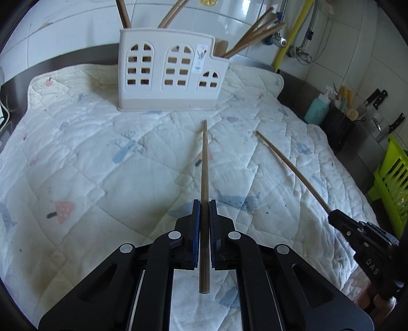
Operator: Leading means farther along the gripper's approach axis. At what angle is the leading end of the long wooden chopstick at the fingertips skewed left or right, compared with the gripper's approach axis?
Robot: 0 deg
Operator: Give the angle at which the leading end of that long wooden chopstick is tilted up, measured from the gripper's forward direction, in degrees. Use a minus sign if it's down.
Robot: 24
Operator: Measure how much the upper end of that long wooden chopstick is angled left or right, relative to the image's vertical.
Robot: 0 deg
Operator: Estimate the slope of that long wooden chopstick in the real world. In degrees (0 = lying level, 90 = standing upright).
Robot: 6 deg
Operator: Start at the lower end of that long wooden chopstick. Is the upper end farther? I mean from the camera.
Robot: Yep
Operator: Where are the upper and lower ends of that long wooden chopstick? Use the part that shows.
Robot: (205, 120) and (204, 293)
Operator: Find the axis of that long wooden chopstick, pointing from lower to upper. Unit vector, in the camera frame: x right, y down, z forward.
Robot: [0.01, -0.64, 0.77]
